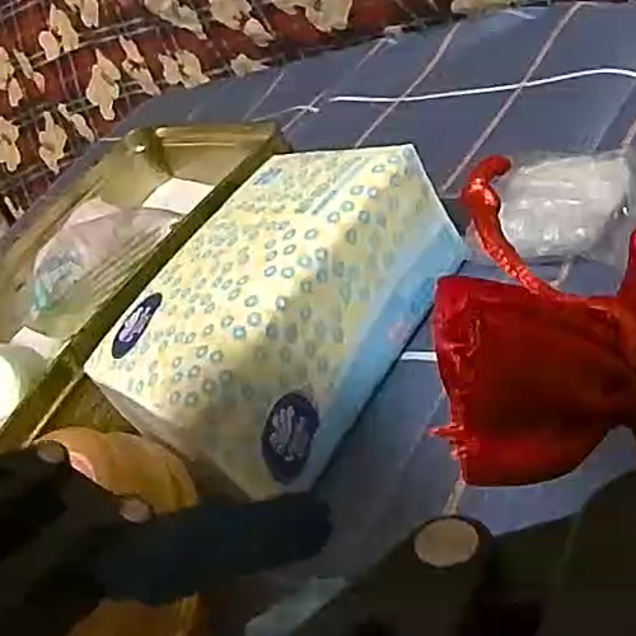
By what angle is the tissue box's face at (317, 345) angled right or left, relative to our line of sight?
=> 38° right
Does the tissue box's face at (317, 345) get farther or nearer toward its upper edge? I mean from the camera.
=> Nearer
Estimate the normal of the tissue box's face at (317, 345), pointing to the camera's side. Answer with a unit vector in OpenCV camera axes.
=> x=0.61, y=0.11, z=-0.78
